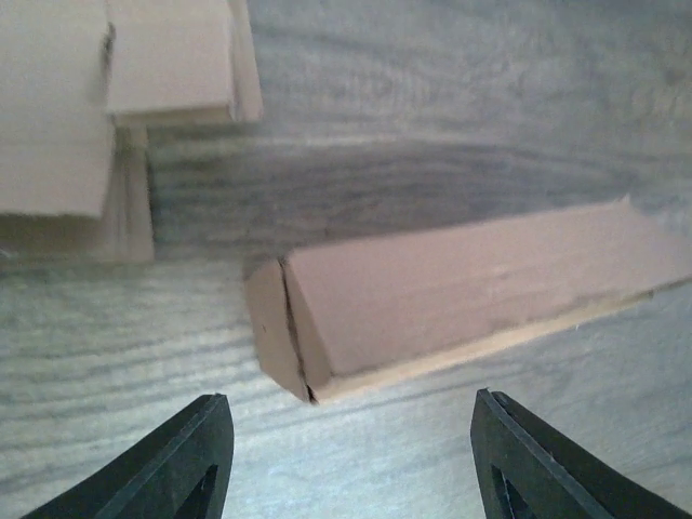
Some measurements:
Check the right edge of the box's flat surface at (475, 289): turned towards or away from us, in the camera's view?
Away from us.
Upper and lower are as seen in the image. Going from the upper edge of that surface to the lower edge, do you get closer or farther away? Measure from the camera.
Closer.
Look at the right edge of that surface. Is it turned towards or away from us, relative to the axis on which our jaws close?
Away from us.
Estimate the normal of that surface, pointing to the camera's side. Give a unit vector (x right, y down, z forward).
x=0.15, y=-0.70, z=-0.70
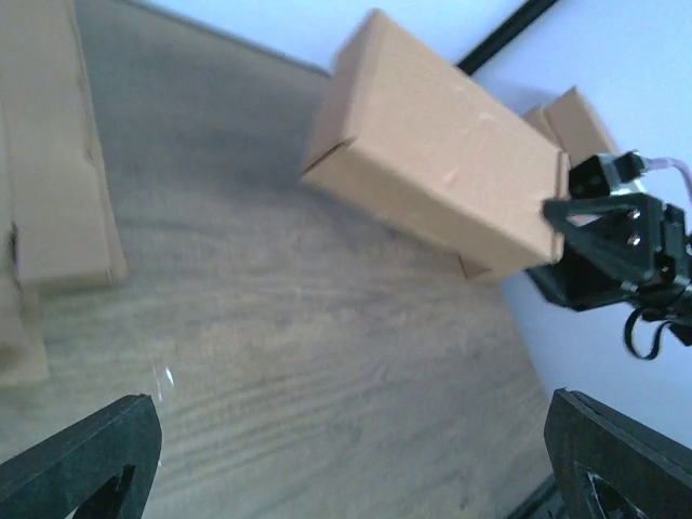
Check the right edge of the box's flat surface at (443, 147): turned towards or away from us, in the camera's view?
Away from us.
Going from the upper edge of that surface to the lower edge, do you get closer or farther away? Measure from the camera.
Closer.
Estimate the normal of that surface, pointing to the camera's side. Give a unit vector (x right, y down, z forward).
x=0.51, y=-0.13, z=-0.85
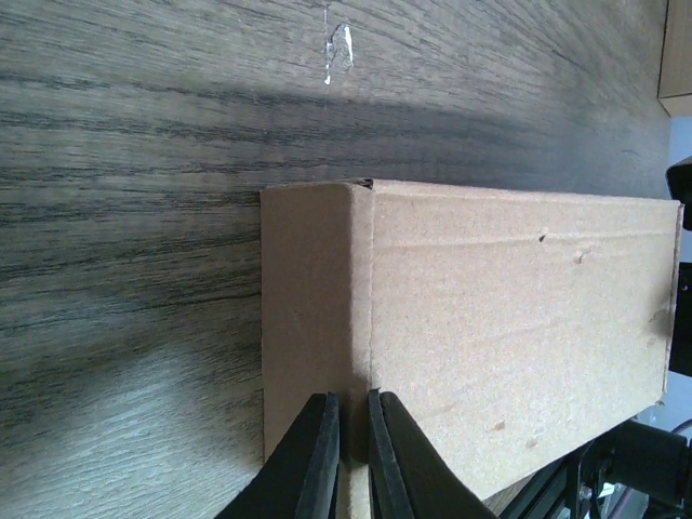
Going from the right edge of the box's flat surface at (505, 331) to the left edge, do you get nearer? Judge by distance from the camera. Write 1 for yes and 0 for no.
1
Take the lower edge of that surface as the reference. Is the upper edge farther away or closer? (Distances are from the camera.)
Closer.
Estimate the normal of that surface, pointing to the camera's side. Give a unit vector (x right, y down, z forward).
x=0.60, y=0.11, z=-0.79
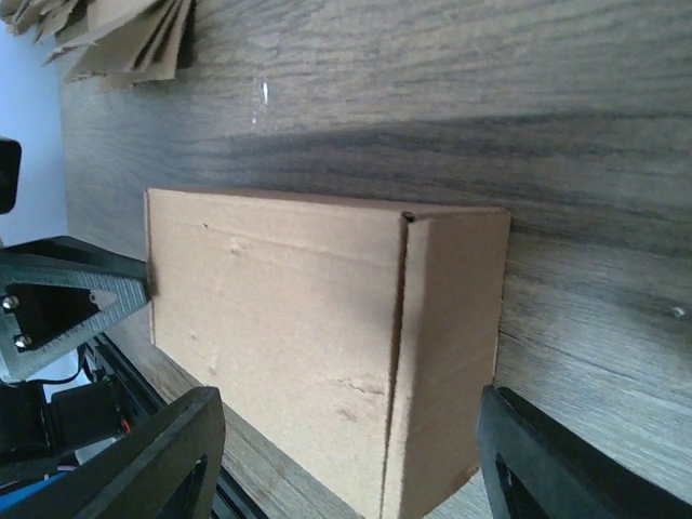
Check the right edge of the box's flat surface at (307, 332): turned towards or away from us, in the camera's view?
Towards us.
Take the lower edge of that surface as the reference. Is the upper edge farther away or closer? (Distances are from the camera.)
Closer.
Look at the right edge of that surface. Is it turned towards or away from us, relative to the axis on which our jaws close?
Towards us.
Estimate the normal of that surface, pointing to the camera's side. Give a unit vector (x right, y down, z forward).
x=-0.73, y=0.09, z=-0.68
